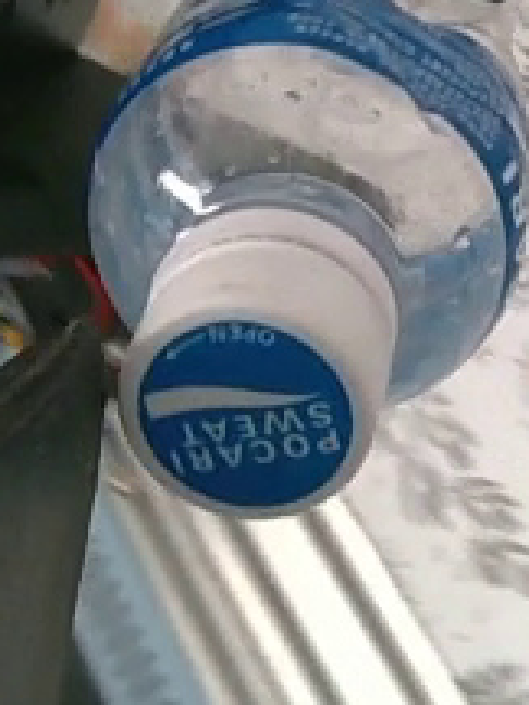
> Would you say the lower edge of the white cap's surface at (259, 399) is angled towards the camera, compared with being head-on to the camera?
No.
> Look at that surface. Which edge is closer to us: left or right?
The right edge.
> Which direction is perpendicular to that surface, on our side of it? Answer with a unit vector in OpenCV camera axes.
x=-0.17, y=0.46, z=-0.87
